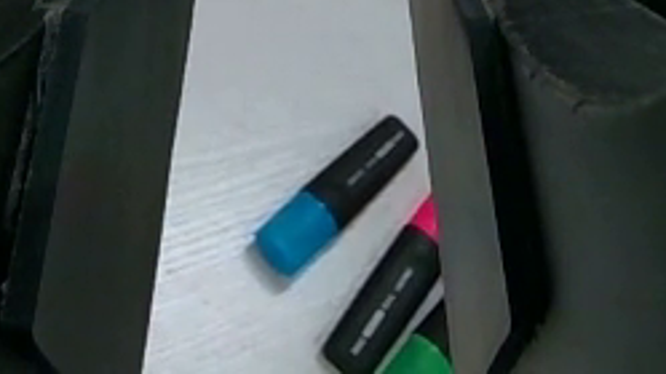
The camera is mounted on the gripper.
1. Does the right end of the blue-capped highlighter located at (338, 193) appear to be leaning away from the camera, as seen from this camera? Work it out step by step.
Ends: right (408, 128); left (265, 262)
Axis, left to right (right, down, forward): [0.62, -0.54, 0.56]
Result: Yes
